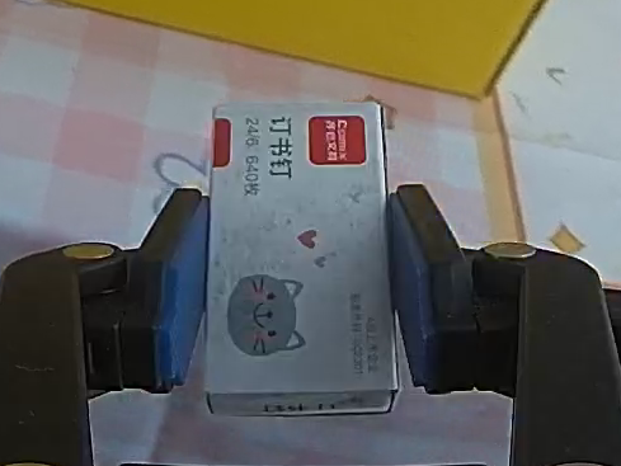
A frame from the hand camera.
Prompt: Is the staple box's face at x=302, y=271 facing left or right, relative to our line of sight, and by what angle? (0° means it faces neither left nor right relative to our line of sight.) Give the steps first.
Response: Normal (right, down, forward): [-0.04, -0.37, -0.93]
Result: Left by 3 degrees.

